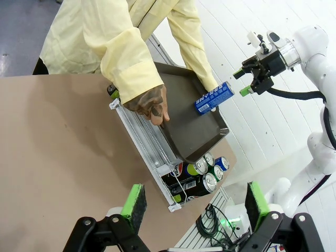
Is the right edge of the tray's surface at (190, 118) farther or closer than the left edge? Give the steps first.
Normal (right, down, forward): [0.70, -0.43, -0.57]
Result: farther

